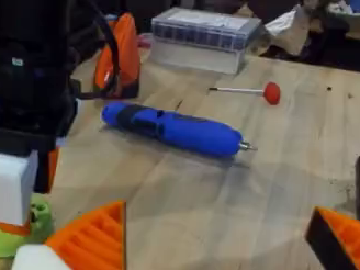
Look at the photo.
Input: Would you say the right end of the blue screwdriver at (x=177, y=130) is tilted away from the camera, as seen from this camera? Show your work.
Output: Ends: right (x=255, y=149); left (x=102, y=111)
Axis, left to right (right, down, forward): x=0.92, y=0.24, z=-0.30
Result: no
